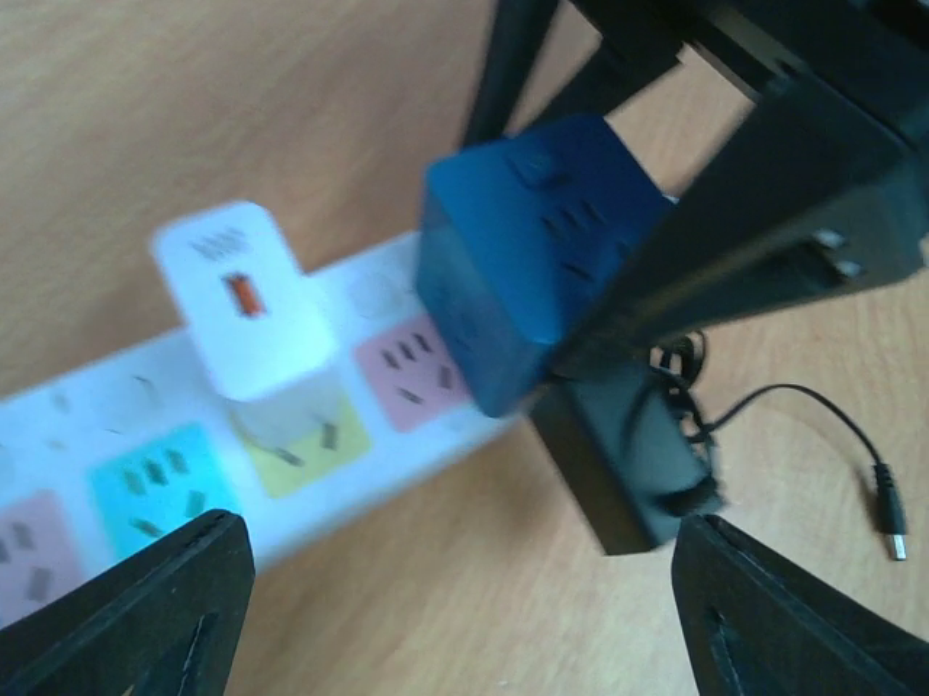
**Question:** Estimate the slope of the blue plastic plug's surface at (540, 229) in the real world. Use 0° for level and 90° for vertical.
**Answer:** 3 degrees

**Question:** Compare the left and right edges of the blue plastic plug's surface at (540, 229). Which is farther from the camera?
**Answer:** right

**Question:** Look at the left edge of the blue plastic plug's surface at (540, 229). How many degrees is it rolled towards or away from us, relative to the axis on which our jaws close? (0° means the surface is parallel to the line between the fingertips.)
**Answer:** towards by 5 degrees

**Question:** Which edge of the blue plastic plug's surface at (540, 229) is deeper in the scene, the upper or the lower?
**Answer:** upper

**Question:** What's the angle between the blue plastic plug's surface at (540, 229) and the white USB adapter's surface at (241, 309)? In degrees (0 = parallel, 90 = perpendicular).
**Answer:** 6 degrees

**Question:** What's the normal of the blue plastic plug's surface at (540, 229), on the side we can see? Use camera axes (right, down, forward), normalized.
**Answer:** x=0.09, y=-0.39, z=-0.91

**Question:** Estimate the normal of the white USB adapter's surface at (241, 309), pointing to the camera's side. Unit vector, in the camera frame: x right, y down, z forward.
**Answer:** x=0.20, y=-0.39, z=-0.90

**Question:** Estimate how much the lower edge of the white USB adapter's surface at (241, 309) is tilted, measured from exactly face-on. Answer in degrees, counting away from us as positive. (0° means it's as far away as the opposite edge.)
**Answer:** -27

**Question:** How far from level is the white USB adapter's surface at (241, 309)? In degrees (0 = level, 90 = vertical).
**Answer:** 3 degrees

